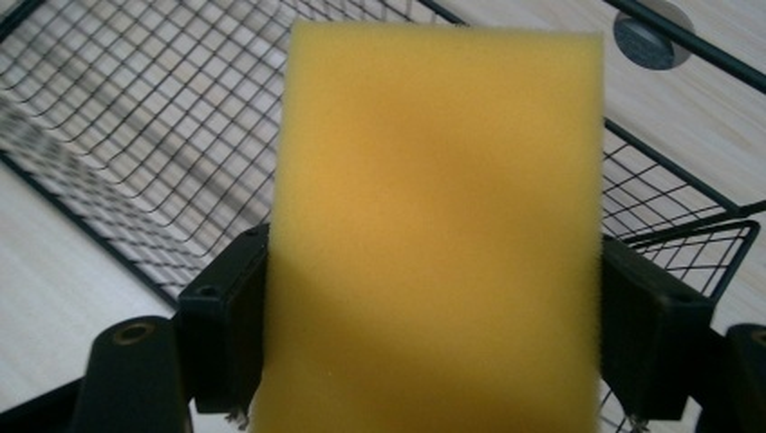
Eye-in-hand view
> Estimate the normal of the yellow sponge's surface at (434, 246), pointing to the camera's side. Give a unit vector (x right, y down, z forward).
[-0.03, -0.06, -1.00]
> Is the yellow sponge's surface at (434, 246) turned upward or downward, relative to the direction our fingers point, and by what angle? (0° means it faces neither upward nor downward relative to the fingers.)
22° up.
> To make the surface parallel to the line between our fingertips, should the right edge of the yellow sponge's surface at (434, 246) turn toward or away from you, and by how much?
Turn it 2° away from me.
